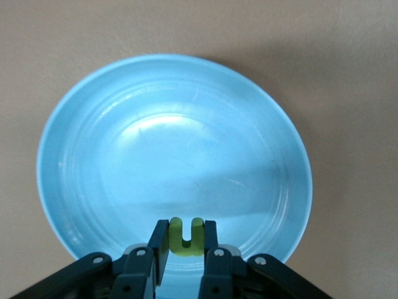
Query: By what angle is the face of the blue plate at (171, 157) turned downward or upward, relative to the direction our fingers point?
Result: Down by 14 degrees
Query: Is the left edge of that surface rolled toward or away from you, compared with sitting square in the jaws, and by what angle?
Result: Away by 5 degrees
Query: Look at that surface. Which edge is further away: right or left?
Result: Left
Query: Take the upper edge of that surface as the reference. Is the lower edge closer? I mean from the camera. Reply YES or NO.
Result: NO
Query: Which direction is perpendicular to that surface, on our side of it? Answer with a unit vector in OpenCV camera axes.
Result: (-0.09, 0.32, -0.94)
